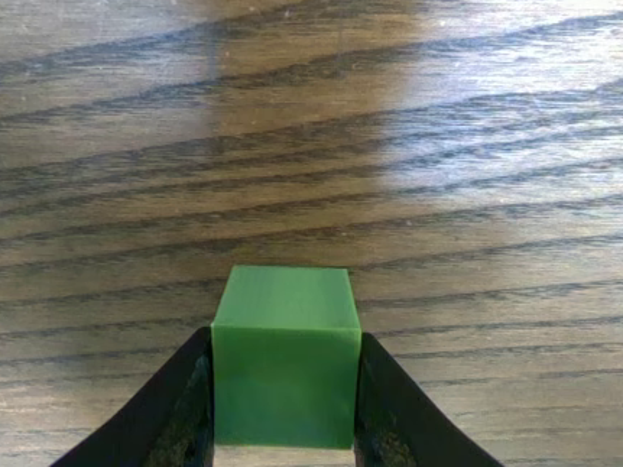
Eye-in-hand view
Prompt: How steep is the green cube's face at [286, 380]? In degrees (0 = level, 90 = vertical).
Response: 8°.

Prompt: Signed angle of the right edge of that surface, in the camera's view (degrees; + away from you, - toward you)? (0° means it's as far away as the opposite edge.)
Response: 0

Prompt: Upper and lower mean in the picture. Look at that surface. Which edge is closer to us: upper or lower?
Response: Upper.

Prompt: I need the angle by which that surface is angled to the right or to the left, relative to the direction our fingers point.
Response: Right by 4°.

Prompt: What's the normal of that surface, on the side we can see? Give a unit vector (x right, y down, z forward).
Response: [0.04, 0.19, -0.98]

